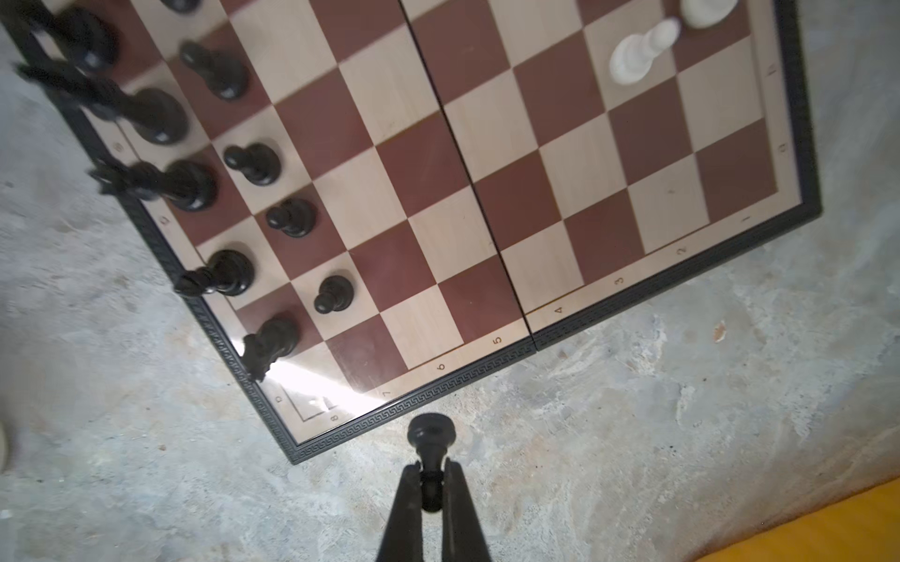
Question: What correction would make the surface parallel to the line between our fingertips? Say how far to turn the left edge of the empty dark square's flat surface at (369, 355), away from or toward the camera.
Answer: 0°

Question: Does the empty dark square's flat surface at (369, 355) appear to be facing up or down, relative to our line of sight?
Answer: down

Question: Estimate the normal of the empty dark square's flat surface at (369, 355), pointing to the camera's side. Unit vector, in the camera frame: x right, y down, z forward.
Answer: (0.06, 0.19, -0.98)

